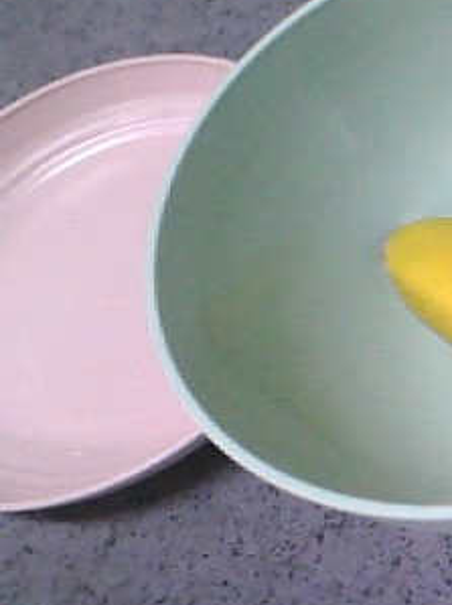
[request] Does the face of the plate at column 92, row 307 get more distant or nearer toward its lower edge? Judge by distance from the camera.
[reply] nearer
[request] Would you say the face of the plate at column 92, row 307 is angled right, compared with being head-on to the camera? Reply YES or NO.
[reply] NO
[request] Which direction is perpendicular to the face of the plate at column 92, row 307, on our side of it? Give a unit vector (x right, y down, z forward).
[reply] x=-0.47, y=-0.47, z=-0.74
